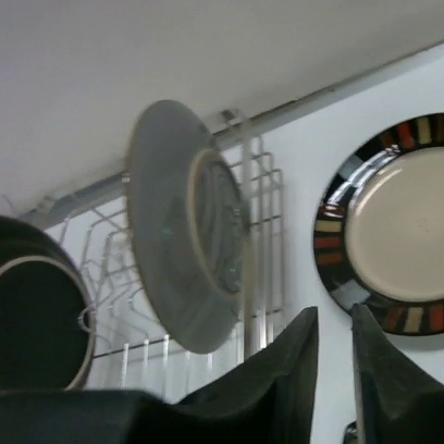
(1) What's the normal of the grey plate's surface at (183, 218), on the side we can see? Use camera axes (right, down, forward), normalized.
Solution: [0.78, -0.20, -0.60]
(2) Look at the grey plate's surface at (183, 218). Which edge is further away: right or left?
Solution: right
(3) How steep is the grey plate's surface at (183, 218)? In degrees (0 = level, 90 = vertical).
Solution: 90 degrees
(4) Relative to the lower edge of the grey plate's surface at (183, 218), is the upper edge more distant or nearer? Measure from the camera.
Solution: more distant
